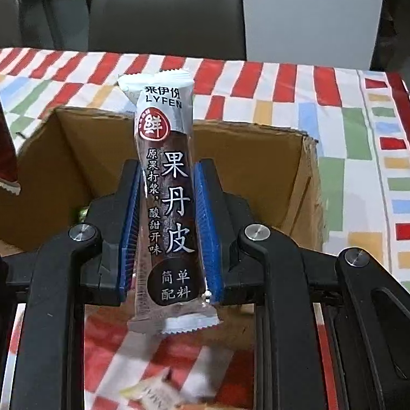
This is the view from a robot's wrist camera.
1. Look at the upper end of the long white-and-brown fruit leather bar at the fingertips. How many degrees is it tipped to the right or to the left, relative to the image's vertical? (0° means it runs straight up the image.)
left by 2°
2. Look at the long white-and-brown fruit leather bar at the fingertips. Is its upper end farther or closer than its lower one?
farther
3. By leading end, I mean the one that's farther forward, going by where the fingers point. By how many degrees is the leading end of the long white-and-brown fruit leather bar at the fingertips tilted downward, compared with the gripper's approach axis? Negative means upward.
-41
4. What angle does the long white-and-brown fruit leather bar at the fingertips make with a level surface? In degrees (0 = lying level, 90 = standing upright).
22°
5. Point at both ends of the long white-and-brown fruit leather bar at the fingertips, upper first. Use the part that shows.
(162, 70) and (173, 352)
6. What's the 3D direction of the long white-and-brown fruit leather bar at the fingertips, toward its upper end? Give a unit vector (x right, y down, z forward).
[-0.08, -0.98, 0.20]
